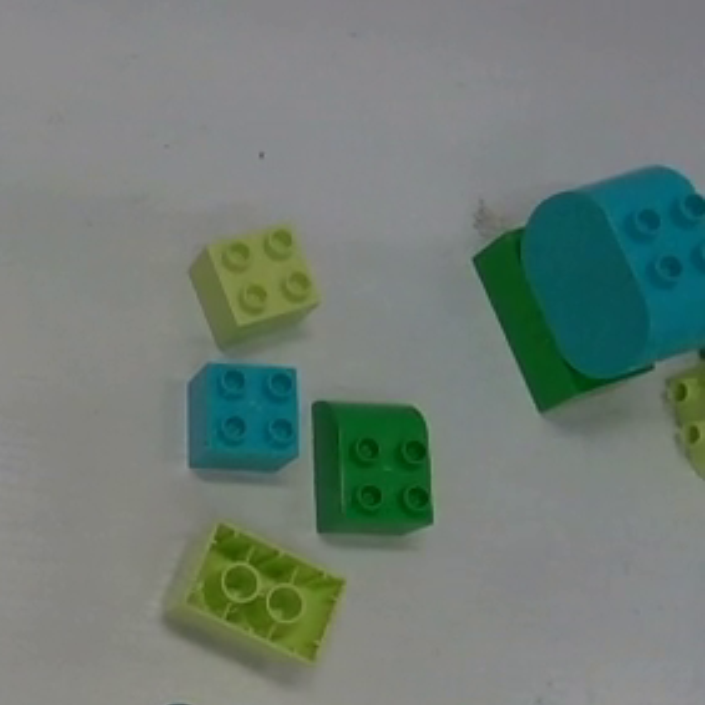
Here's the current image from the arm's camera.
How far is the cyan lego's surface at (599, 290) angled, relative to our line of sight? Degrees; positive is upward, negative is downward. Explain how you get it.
Normal (right, down, forward): x=-0.79, y=0.21, z=-0.58
Result: -14
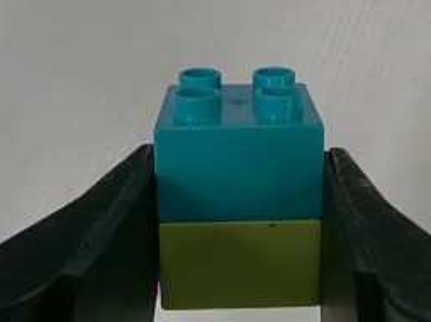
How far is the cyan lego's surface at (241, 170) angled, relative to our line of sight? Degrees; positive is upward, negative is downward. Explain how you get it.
Normal (right, down, forward): x=-0.02, y=0.36, z=-0.93
Result: -22
